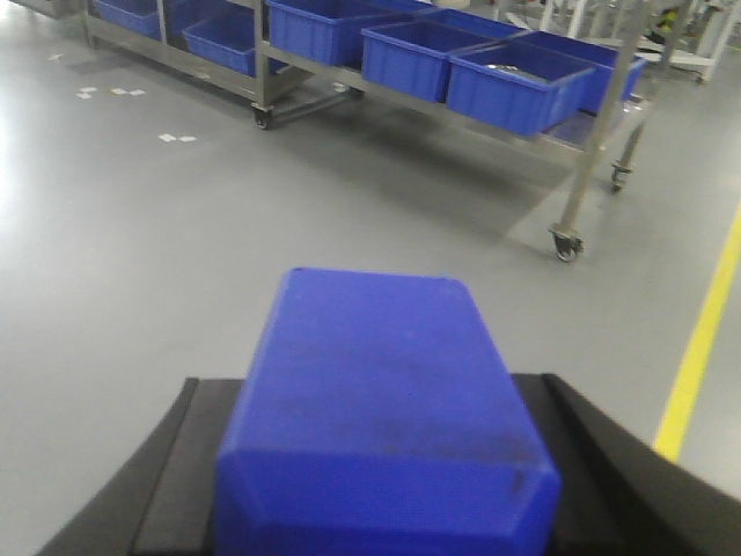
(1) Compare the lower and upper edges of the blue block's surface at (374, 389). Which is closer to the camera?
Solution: lower
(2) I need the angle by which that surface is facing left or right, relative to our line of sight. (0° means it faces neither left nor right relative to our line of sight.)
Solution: 6 degrees right
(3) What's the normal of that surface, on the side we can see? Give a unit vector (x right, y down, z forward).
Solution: (0.06, -0.90, -0.43)
